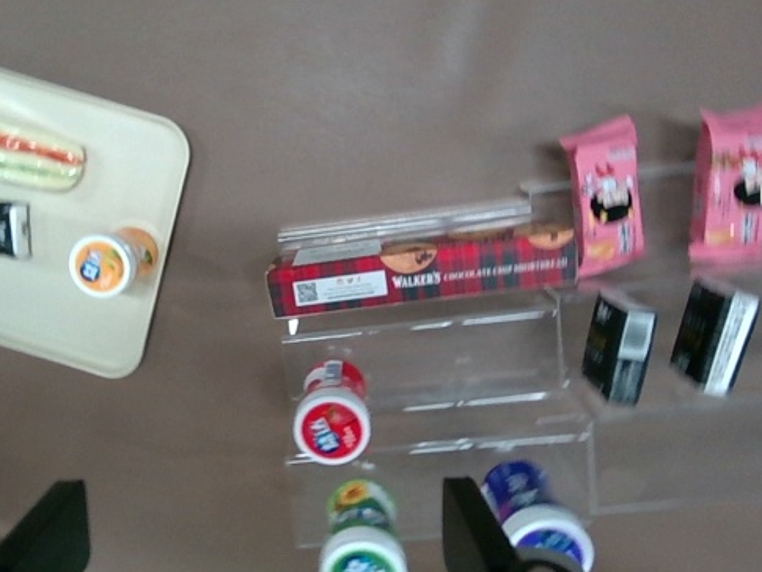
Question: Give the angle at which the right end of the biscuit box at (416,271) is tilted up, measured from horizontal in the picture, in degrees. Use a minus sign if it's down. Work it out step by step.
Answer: Ends: right (576,250); left (268,289)
Result: 7

